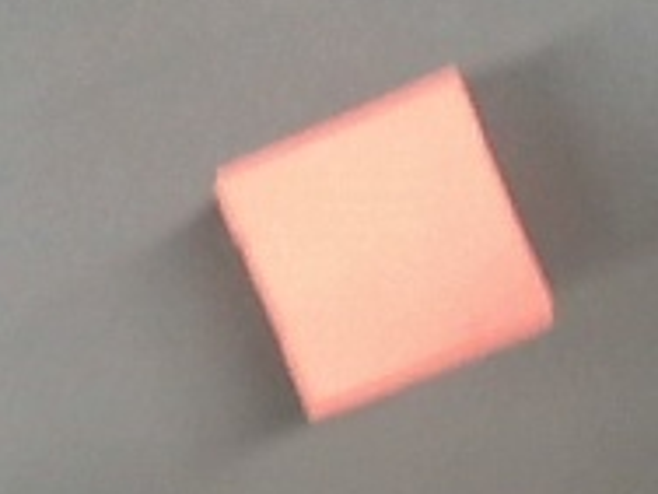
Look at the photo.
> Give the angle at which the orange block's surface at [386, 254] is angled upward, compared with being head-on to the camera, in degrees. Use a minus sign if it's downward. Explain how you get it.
Normal (right, down, forward): (-0.03, 0.07, -1.00)
Result: -4
